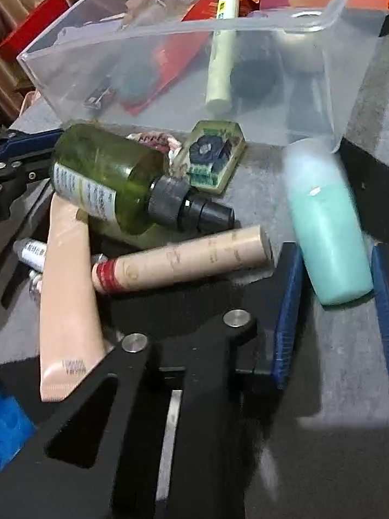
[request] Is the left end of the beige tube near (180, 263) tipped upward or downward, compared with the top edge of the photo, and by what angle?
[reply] downward by 13 degrees
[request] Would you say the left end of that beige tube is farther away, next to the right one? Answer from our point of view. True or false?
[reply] true
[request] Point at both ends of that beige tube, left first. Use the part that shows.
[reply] (92, 282) and (268, 241)
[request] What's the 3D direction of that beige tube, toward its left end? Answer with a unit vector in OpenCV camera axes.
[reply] [-0.90, 0.23, 0.37]
